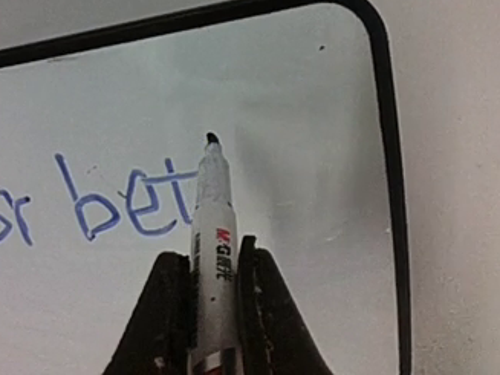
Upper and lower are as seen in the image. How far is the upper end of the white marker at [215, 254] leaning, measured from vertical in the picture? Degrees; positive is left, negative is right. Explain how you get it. Ends: upper [213, 133]; lower [216, 374]
Result: 1
